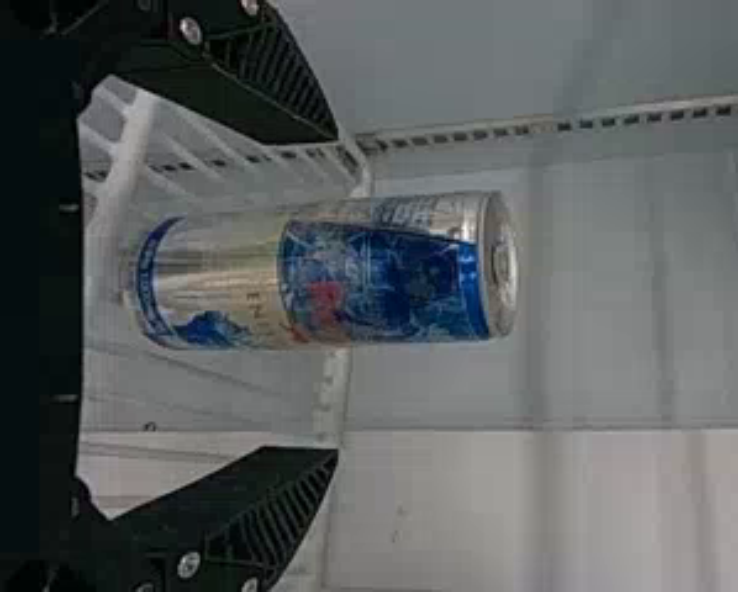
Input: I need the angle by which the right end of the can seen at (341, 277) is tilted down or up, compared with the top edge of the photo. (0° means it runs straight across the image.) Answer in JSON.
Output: {"direction": "up", "degrees": 3}
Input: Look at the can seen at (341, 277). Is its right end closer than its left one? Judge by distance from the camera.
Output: yep
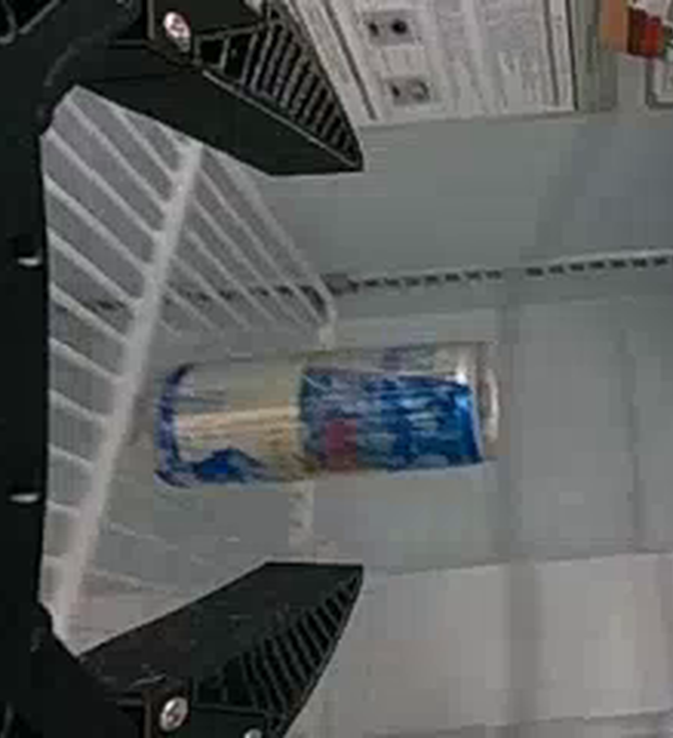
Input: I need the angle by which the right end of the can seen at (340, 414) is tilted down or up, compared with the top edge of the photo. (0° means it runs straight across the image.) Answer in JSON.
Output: {"direction": "up", "degrees": 5}
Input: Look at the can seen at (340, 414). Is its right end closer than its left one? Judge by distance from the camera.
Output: yep
